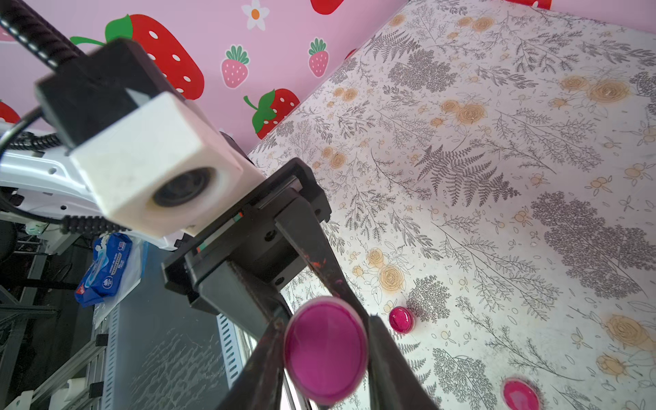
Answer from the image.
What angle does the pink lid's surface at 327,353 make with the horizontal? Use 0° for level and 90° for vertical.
23°.
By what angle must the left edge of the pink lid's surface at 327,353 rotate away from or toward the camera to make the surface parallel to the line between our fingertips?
Turn it 5° toward the camera.
